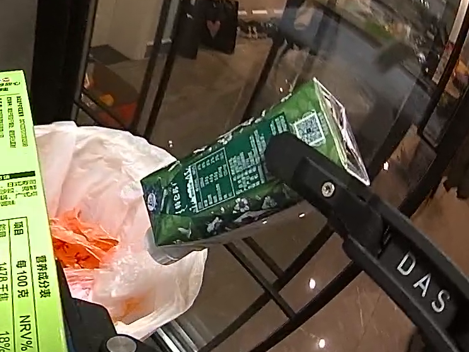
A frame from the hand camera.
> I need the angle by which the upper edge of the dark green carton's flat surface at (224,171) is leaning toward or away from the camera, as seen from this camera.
away by 5 deg
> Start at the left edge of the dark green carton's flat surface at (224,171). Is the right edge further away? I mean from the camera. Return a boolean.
false
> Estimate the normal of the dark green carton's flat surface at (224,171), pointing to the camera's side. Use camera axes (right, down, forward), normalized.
[-0.51, -0.07, -0.86]
